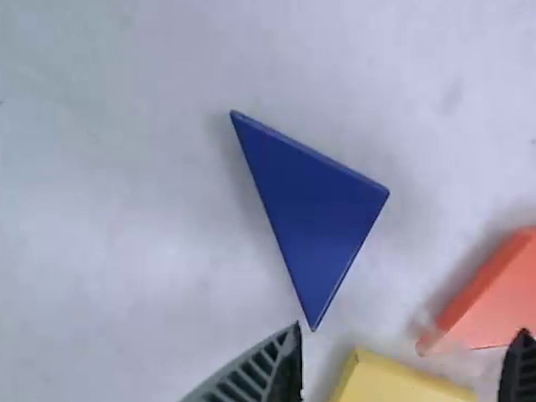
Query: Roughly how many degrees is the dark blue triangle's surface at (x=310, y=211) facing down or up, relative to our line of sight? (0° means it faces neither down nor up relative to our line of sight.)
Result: 11 degrees down
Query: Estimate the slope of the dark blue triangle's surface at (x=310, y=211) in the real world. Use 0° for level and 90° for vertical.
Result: 1 degree
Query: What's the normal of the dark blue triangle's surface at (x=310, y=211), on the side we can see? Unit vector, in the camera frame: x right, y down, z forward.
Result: [-0.09, 0.17, -0.98]
